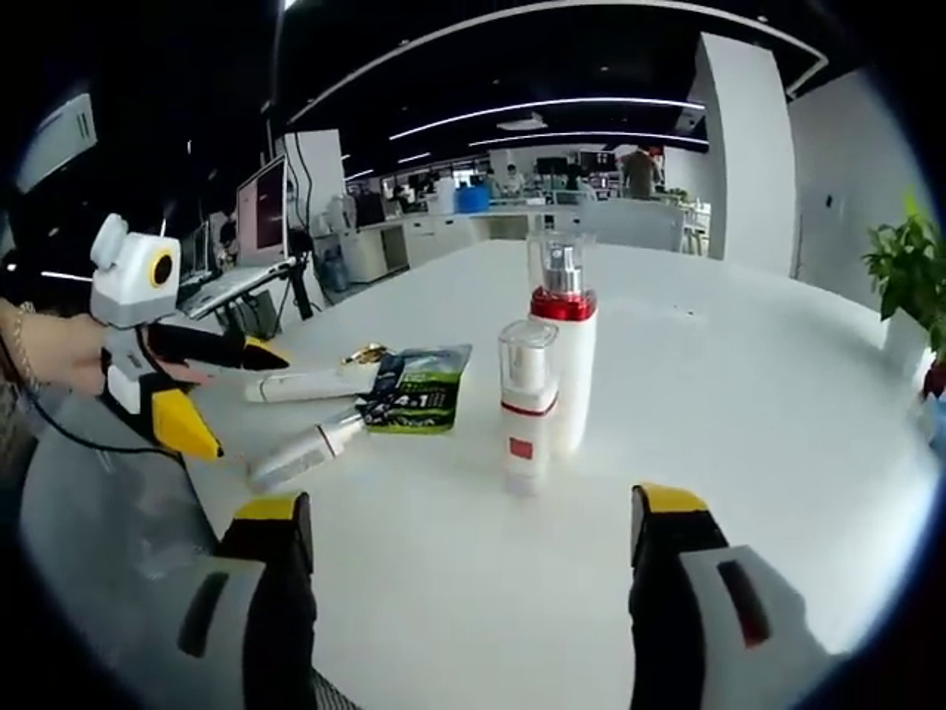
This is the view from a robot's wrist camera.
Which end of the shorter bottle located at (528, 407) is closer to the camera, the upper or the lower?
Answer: upper
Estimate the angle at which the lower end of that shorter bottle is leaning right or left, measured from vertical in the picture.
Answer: 0°
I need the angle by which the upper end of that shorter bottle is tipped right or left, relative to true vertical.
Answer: 0°
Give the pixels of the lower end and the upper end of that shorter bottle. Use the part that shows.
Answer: (525, 493) and (527, 321)
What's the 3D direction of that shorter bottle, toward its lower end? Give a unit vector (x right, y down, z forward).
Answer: x=0.08, y=0.92, z=0.39
